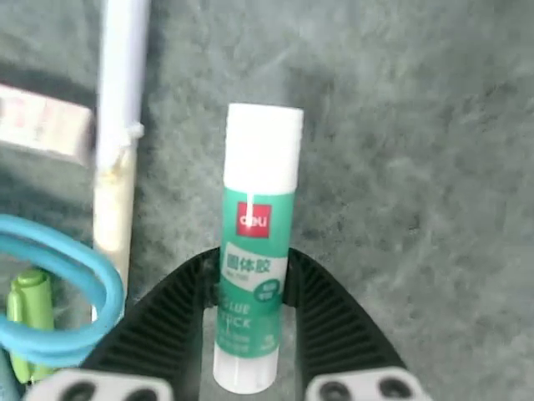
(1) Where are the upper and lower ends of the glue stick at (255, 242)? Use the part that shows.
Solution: (267, 105) and (241, 394)
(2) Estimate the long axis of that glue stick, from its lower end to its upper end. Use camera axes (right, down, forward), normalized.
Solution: [0.09, -0.96, -0.26]
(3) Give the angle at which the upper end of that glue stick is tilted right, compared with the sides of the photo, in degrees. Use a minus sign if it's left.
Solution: 5
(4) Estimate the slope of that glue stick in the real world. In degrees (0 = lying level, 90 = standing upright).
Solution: 3 degrees
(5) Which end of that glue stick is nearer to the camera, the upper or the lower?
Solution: the upper end
